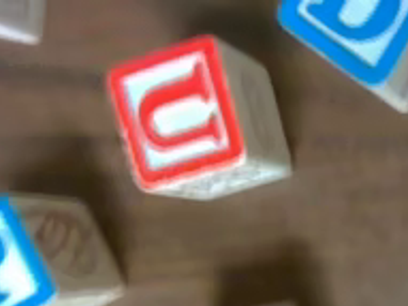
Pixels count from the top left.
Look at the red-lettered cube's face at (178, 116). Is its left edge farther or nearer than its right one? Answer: farther
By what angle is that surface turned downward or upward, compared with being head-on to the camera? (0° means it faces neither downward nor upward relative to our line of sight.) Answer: up by 9°
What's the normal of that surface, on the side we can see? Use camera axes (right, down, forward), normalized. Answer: x=-0.48, y=-0.10, z=-0.87
